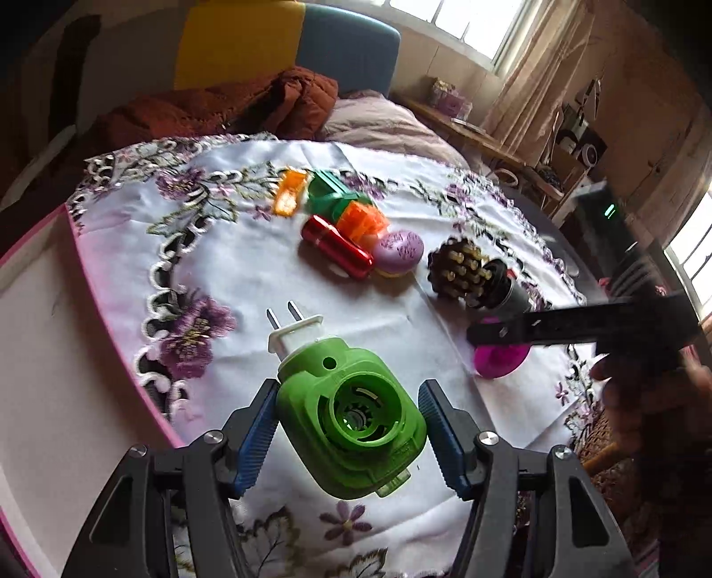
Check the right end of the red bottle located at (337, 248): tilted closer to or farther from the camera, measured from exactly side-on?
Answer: closer
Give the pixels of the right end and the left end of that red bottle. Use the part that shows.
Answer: (368, 274) and (306, 222)
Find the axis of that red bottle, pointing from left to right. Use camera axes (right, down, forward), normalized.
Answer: x=0.74, y=0.66, z=-0.15
